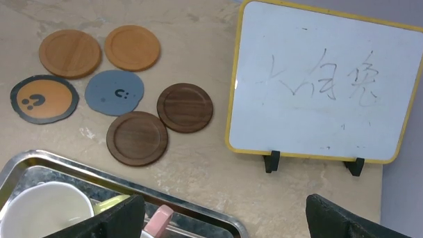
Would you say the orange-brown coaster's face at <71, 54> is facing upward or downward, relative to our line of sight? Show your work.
Normal (right, down, forward): [0.12, -0.45, -0.88]
Result: upward

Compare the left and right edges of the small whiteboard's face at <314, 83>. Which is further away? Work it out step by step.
Normal (right, down, forward): [0.10, 0.11, -0.99]
Result: the right edge

